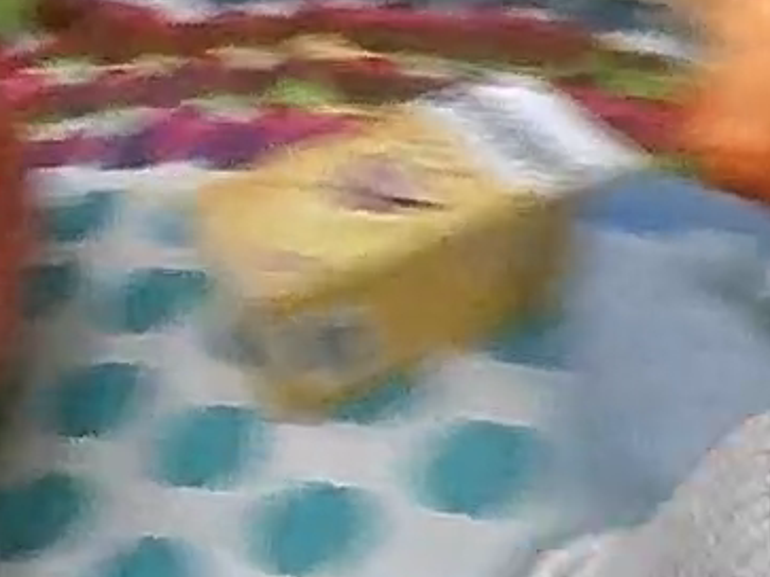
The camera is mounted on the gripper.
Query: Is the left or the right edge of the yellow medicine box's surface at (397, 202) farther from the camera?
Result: Left
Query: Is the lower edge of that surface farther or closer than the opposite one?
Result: Closer
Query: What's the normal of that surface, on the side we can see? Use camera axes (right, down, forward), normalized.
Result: x=-0.17, y=-0.79, z=-0.59
